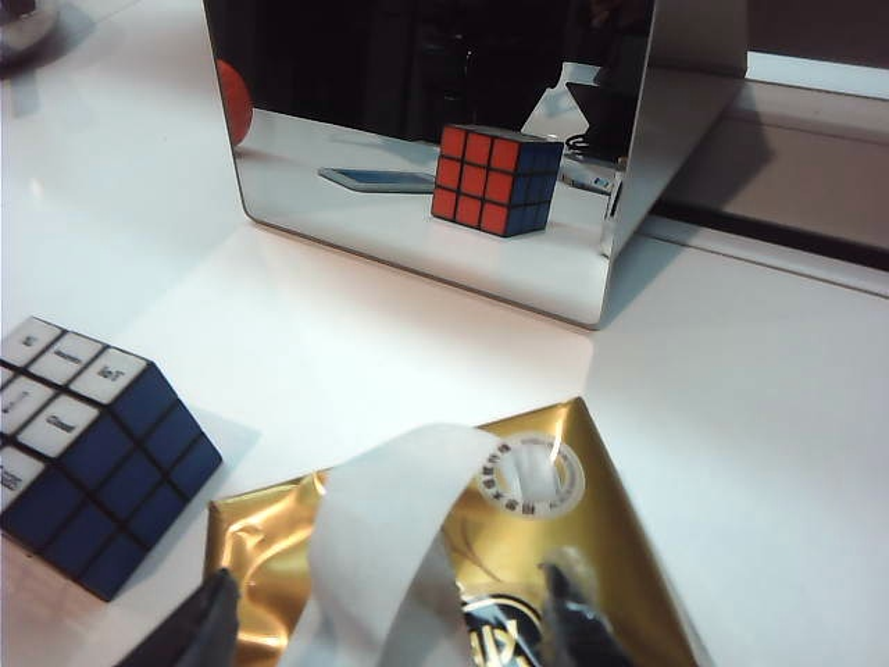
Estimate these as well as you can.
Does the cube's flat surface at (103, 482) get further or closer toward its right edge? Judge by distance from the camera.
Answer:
Further.
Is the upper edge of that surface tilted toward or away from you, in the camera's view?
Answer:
Toward.
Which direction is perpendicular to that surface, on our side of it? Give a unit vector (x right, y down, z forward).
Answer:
x=0.89, y=0.25, z=-0.39
